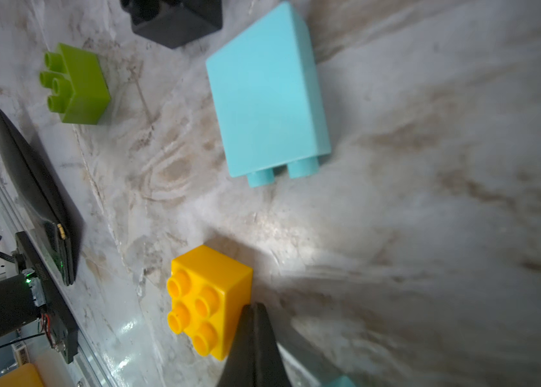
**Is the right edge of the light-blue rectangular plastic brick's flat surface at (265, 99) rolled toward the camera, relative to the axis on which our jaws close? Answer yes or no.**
yes

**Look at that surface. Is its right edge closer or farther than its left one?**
closer

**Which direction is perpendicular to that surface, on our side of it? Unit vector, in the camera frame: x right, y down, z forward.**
[-0.49, 0.17, -0.85]

